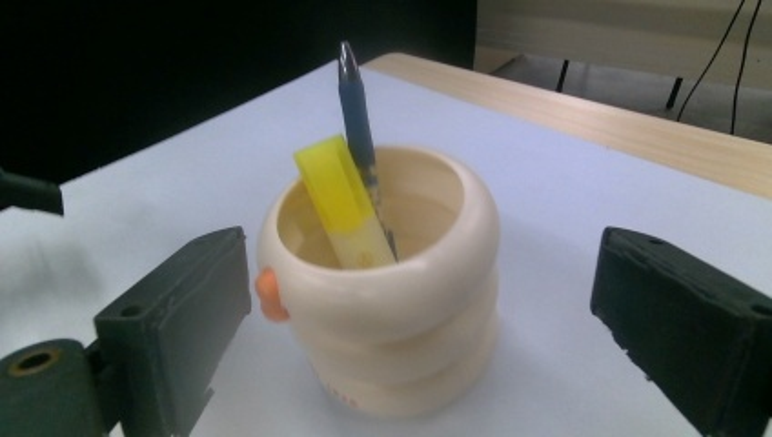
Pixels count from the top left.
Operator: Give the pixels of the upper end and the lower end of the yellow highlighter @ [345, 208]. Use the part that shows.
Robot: [318, 143] and [372, 272]
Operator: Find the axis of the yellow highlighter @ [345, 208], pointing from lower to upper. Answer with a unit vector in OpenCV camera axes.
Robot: x=-0.35, y=-0.89, z=-0.29
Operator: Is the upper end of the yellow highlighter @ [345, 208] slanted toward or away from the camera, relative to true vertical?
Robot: Away
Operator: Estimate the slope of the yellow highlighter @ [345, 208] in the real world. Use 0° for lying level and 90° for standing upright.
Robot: 65 deg
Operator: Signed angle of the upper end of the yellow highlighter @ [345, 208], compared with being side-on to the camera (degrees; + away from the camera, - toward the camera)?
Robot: -14
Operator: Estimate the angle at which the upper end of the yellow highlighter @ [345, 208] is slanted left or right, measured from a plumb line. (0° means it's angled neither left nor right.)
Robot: Left by 6 deg
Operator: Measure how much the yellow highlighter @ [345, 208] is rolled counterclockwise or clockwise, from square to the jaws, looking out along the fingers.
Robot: Counterclockwise by 21 deg
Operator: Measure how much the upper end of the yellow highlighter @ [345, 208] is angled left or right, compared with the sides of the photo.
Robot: Left by 23 deg
